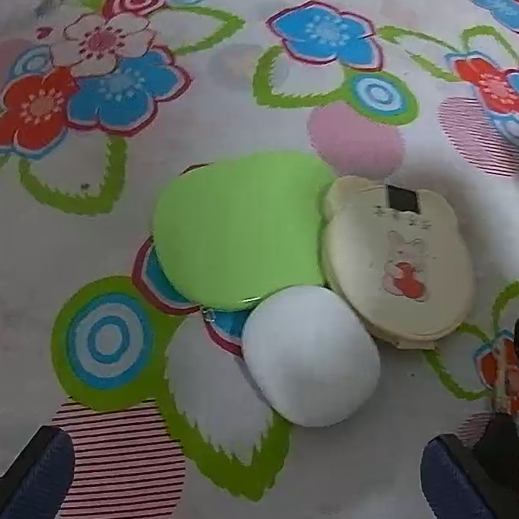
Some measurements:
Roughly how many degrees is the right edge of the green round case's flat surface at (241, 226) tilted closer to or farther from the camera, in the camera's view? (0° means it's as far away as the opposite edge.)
Farther from the camera by 2 degrees.
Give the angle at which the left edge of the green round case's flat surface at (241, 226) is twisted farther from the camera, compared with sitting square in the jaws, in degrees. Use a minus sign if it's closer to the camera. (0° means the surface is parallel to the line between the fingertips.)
-2
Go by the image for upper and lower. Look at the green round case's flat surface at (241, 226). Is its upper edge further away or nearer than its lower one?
Further away.
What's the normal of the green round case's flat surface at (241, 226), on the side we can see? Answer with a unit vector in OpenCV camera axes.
(0.07, -0.46, -0.89)
